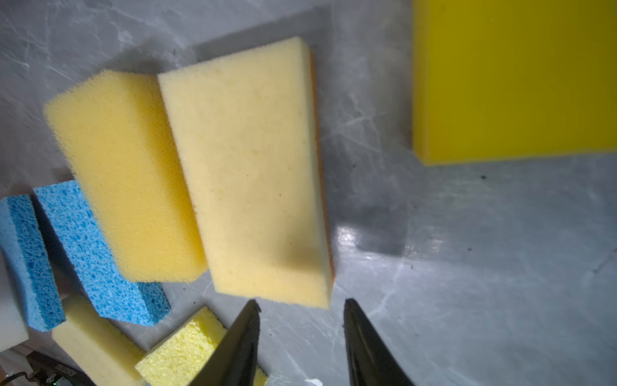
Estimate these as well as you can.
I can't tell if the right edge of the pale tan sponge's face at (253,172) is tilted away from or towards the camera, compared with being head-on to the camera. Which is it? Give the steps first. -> Normal (right, down, forward): (-0.26, 0.33, -0.91)
Result: Towards
